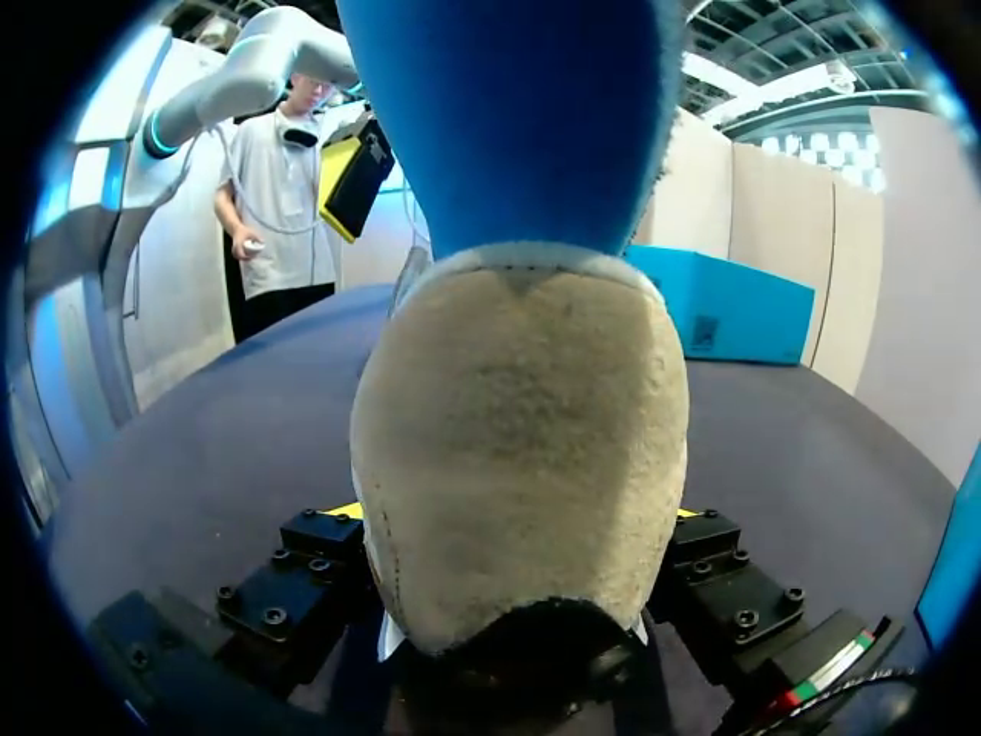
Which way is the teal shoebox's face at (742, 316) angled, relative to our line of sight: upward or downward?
Down.
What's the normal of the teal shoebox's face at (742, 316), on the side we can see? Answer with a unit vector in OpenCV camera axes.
(0.00, 0.39, -0.92)
